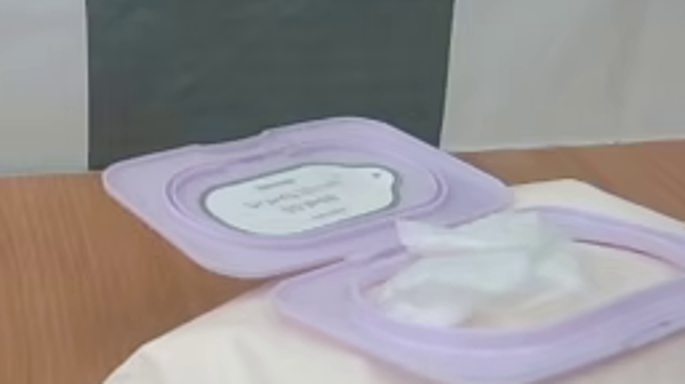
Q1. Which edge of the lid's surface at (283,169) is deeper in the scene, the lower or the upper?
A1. the upper edge

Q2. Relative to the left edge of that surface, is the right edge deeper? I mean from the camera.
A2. yep

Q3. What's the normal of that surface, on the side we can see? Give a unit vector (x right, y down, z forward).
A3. (0.15, -0.90, -0.40)

